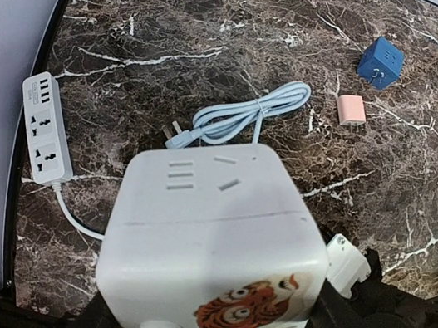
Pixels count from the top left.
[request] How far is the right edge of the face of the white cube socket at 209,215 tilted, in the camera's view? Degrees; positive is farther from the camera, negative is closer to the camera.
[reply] -3
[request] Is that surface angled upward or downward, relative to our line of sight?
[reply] Upward.
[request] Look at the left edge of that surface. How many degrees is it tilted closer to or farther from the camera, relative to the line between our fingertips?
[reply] Farther from the camera by 1°.
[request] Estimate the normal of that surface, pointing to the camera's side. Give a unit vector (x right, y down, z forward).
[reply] [-0.02, -0.84, -0.54]
